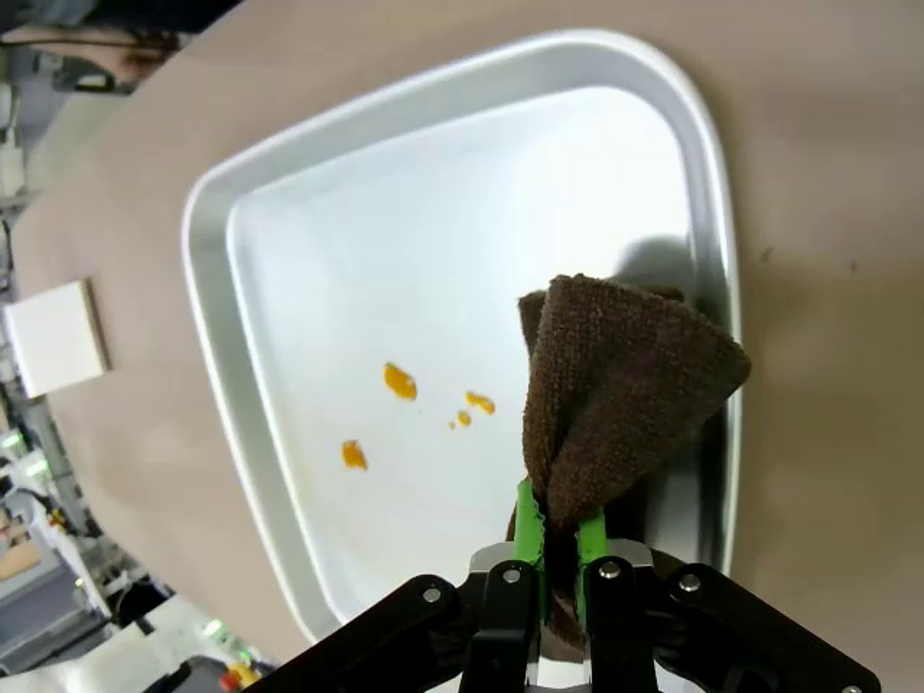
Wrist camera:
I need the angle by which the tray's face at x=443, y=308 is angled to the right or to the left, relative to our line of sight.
left by 34°
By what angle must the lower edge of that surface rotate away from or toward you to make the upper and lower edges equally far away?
turn it toward me by 16°
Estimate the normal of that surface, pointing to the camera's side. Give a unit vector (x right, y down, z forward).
[-0.52, 0.28, -0.80]
